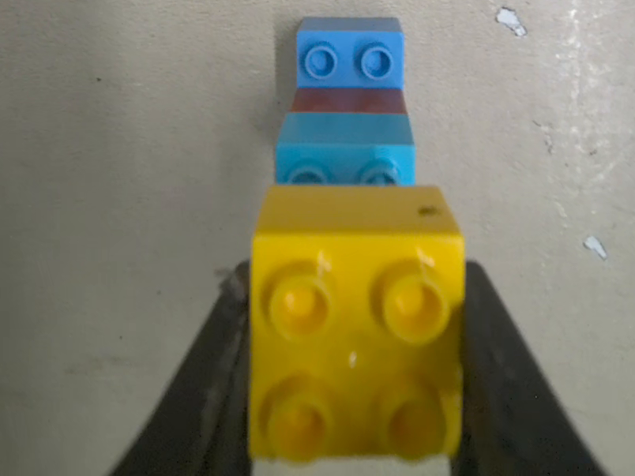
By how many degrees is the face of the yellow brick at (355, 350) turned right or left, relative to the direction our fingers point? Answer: Right by 3°.
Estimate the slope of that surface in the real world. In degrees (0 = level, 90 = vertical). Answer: 10°.
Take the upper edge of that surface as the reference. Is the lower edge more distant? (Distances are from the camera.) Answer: Yes.
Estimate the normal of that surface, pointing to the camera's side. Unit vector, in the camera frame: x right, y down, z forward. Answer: x=-0.03, y=0.37, z=-0.93
